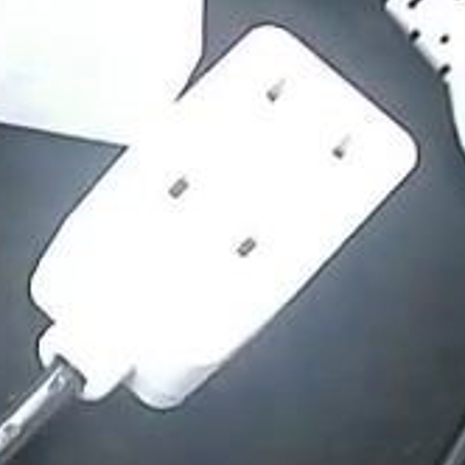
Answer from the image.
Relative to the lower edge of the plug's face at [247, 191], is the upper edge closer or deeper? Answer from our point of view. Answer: Deeper.
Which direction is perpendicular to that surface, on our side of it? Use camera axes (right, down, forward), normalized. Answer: x=0.38, y=-0.45, z=-0.81
